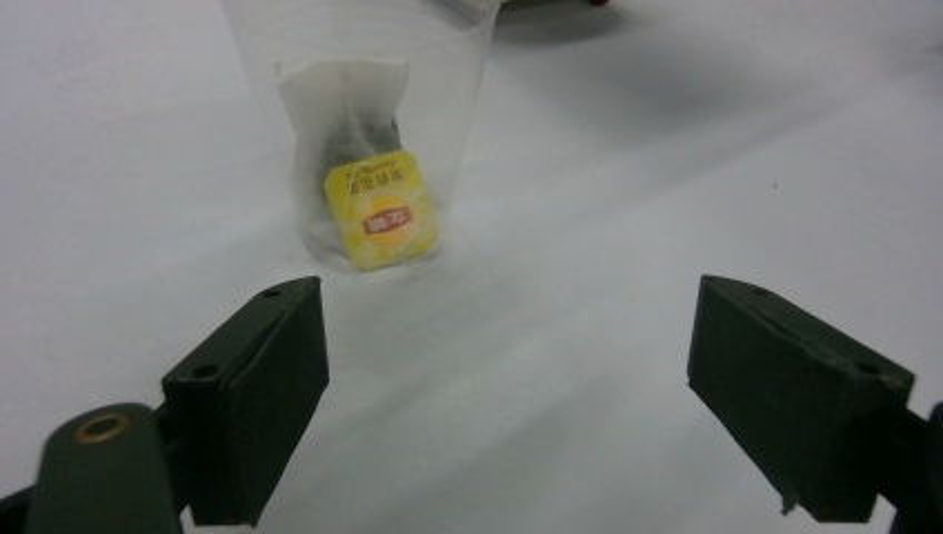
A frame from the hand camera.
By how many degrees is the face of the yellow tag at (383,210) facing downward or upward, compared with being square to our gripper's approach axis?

3 deg up

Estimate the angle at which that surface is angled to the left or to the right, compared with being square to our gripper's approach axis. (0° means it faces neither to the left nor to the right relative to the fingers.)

15 deg right

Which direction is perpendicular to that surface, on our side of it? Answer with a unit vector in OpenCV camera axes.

(0.26, 0.25, -0.93)

